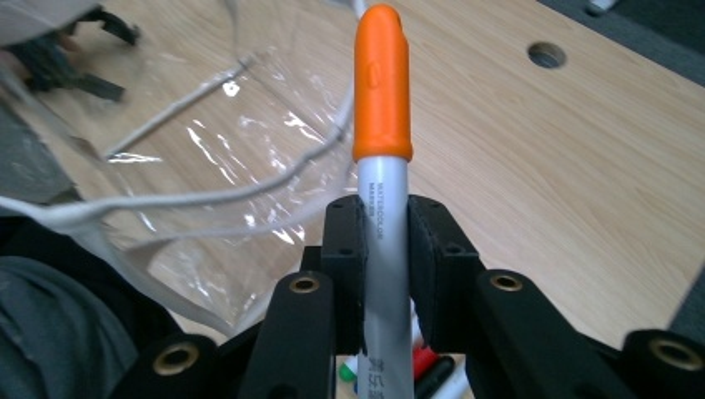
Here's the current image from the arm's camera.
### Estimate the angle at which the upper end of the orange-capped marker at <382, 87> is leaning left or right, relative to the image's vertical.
Right by 1°

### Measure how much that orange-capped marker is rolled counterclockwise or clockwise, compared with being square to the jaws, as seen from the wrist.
Clockwise by 2°

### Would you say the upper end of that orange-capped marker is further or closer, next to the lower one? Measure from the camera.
Further

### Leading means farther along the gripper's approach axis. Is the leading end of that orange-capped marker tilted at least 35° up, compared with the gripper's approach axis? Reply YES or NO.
YES

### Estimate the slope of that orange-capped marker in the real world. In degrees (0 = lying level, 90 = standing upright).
12°

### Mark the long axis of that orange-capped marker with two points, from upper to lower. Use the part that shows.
<382, 5> and <381, 161>

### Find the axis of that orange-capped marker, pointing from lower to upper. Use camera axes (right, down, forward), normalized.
x=0.03, y=-0.97, z=0.26

